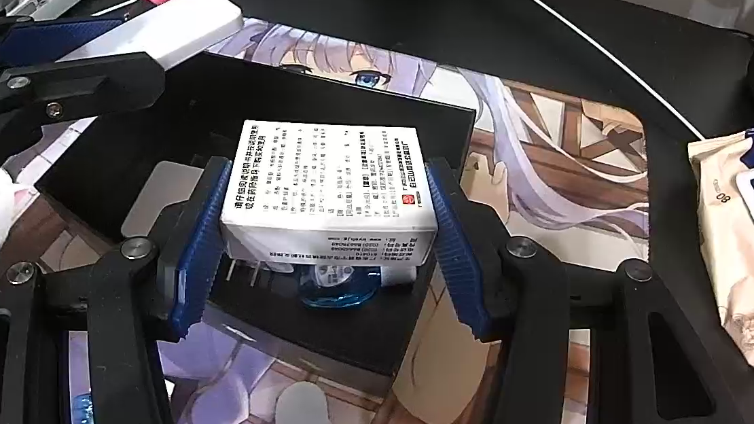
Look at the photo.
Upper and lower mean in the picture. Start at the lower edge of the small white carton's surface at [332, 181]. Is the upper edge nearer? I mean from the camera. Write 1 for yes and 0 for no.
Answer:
0
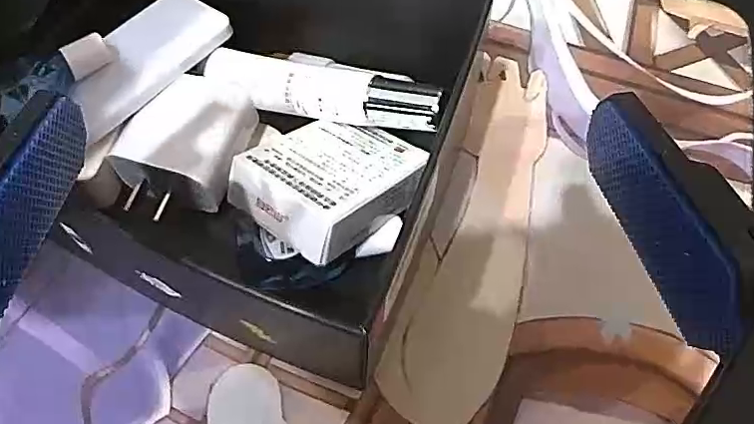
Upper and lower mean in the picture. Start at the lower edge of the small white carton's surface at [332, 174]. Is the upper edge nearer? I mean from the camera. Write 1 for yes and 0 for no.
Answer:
0
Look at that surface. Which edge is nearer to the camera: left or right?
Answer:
left
